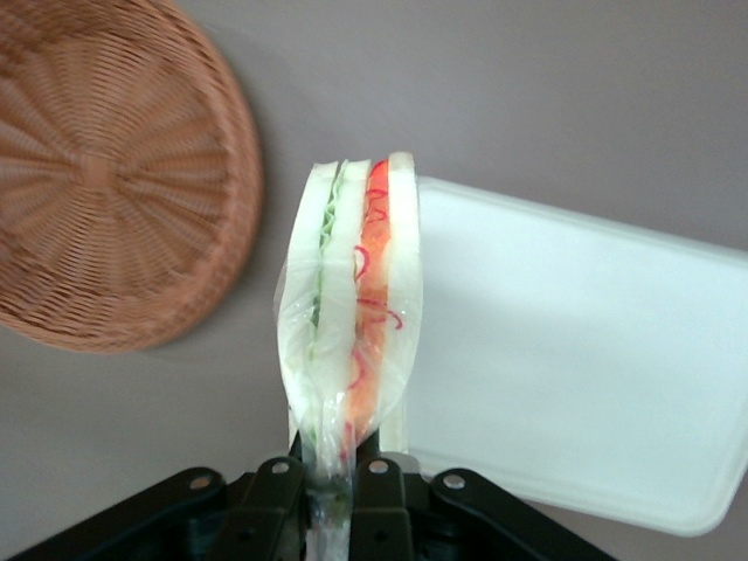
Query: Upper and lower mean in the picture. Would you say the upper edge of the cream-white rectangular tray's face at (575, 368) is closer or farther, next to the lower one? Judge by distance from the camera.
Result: closer
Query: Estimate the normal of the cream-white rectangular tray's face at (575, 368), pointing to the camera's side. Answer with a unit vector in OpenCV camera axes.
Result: [-0.06, 0.19, -0.98]
